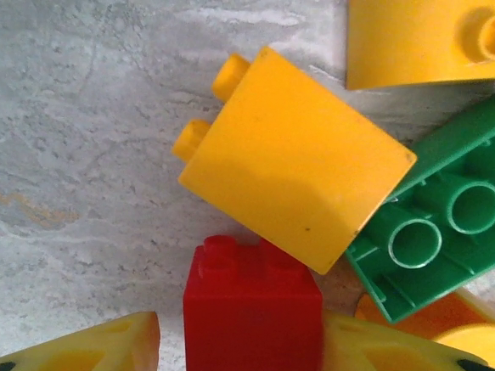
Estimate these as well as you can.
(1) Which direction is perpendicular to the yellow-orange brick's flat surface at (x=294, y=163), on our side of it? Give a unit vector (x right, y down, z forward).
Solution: x=0.05, y=0.19, z=-0.98
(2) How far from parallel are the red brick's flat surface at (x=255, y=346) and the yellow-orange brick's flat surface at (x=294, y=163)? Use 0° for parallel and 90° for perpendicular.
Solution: 2 degrees
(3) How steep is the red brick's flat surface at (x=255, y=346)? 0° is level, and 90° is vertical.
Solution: 2 degrees
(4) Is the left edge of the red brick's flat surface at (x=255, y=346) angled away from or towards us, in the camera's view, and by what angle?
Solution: towards by 7 degrees
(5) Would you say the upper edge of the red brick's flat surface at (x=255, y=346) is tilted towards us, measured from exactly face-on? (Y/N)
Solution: Y
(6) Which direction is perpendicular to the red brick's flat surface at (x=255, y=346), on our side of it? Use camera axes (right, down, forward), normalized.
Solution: x=0.08, y=0.18, z=-0.98
